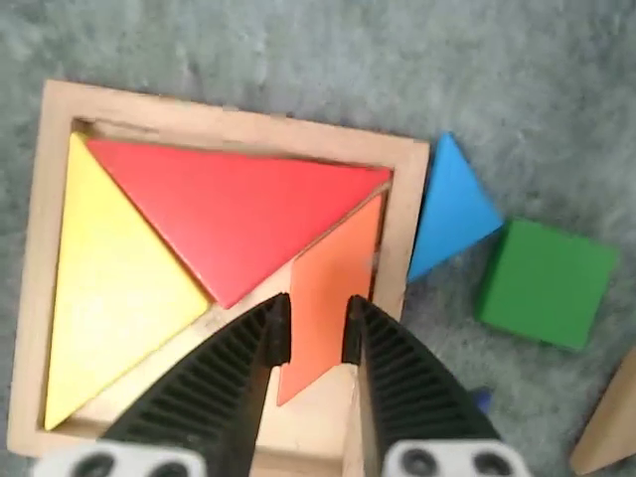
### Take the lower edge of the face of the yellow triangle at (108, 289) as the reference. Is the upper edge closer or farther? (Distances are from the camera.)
closer

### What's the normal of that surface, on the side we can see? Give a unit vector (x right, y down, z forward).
x=-0.04, y=0.08, z=-1.00

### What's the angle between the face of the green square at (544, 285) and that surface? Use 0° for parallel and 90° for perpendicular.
1 degree

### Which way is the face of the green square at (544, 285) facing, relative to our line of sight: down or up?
down

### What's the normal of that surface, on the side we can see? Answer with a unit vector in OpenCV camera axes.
x=-0.02, y=0.09, z=-1.00

